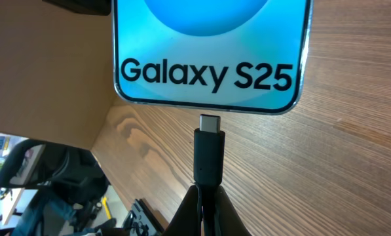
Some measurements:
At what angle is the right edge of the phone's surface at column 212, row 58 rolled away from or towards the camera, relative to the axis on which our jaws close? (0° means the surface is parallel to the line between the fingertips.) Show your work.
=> Normal (right, down, forward): x=-0.19, y=0.15, z=-0.97
Line between the fingertips: x=1.00, y=0.01, z=-0.06
Result: 7° towards the camera.
